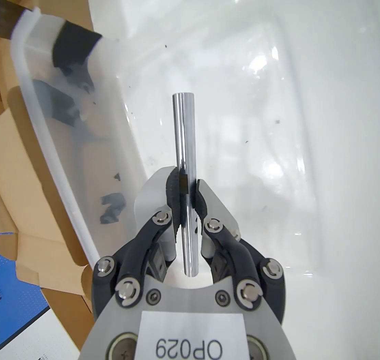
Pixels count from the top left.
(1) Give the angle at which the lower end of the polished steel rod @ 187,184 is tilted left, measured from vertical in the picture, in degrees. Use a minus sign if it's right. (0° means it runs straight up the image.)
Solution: -2
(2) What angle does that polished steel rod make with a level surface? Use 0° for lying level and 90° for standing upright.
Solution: 1°
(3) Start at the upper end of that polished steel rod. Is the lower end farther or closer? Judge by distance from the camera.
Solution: farther
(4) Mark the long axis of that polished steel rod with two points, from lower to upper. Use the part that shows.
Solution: 190,276 and 184,92
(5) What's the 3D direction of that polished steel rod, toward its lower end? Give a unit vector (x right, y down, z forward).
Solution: (0.03, 0.98, 0.22)
